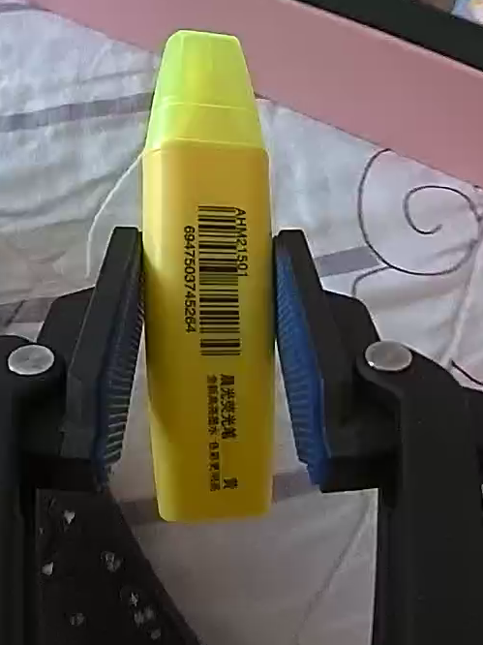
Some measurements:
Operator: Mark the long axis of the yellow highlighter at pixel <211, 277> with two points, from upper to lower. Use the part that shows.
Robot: <206, 30> and <216, 520>
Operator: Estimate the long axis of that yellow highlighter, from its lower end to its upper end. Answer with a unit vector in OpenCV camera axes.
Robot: (-0.03, -1.00, 0.04)
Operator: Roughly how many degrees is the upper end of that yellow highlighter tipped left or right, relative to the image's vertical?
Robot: 1 degree left
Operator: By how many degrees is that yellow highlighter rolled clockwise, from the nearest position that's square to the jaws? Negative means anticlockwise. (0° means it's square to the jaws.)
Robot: -1
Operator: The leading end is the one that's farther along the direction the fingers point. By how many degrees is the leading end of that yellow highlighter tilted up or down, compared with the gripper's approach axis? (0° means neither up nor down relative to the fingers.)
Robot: 52 degrees up
